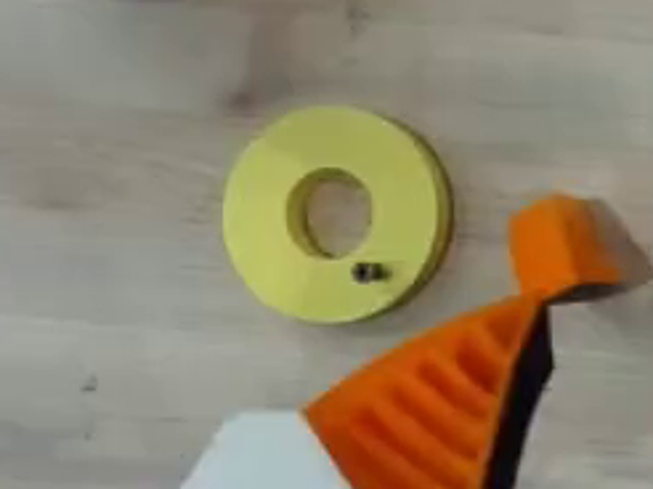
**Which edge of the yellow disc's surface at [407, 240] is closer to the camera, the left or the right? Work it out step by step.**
Normal (right, down, forward): (-0.44, -0.02, -0.90)
Result: Right

